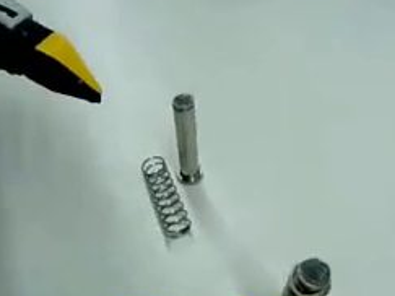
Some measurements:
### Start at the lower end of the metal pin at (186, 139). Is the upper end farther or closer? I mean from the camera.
closer

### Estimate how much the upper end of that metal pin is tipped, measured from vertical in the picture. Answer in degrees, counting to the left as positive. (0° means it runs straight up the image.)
5

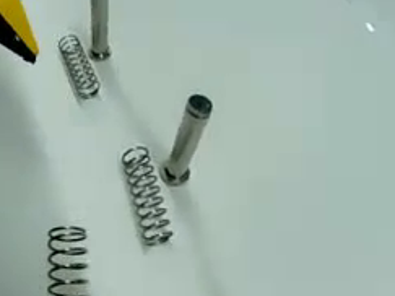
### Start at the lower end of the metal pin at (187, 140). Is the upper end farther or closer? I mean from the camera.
closer

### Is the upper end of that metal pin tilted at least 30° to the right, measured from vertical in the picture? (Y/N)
N

